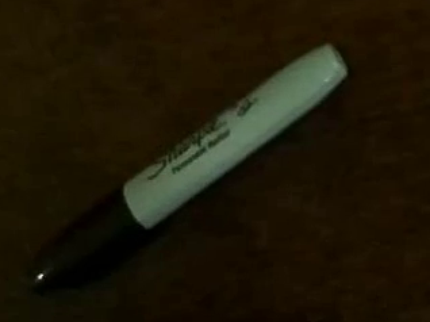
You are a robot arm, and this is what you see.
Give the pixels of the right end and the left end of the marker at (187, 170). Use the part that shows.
(339, 54) and (33, 288)
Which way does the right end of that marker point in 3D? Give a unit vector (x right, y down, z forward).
(0.75, -0.57, -0.34)
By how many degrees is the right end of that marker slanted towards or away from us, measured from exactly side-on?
Towards by 22°.
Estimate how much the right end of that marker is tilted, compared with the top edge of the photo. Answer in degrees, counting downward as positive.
-37
